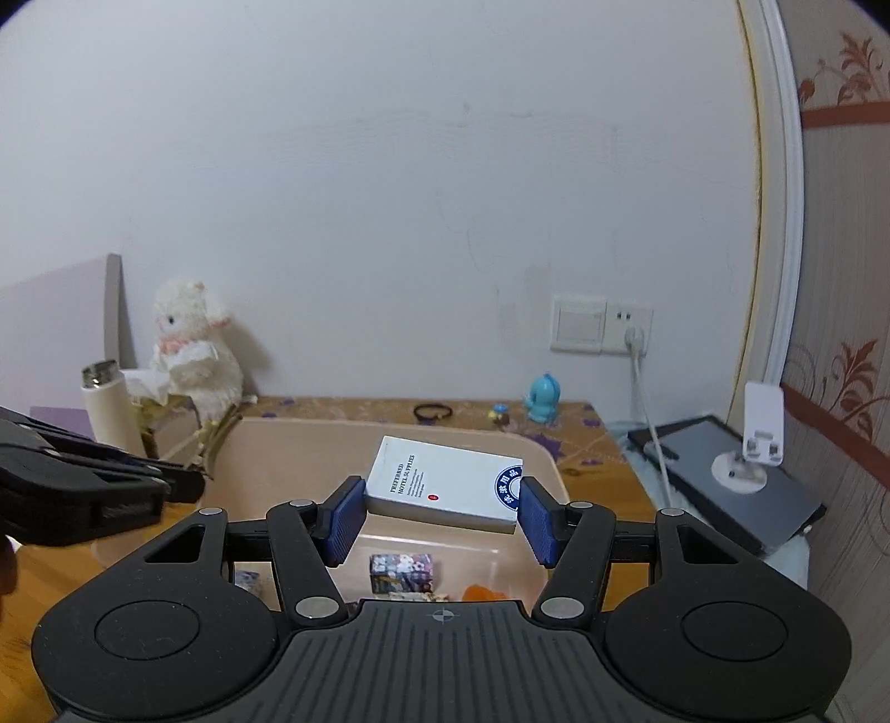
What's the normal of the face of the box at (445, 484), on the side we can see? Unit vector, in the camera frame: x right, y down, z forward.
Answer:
(0.00, -0.75, -0.66)
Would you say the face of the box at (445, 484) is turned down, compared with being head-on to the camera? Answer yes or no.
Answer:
no
